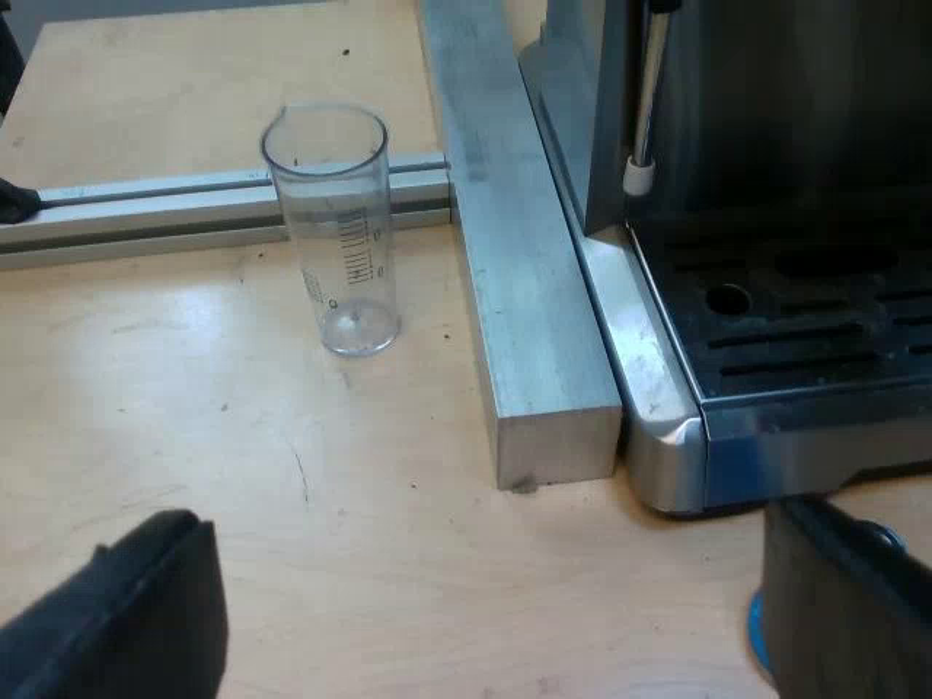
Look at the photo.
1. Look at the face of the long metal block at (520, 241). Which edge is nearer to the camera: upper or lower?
lower
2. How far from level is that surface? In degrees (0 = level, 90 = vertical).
2 degrees
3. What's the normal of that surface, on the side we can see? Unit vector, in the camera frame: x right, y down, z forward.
(-0.06, -0.68, -0.73)
